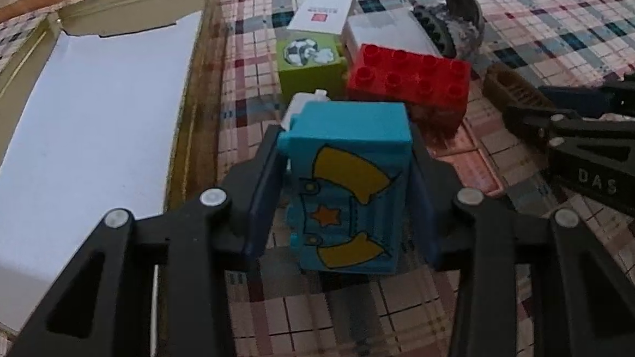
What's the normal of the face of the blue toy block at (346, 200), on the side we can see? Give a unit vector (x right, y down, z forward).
[-0.15, 0.55, -0.82]

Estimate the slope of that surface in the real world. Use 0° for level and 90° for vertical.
64°

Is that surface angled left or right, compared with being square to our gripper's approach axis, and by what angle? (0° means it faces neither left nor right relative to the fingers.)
Left by 6°

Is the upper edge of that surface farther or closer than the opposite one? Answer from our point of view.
Closer

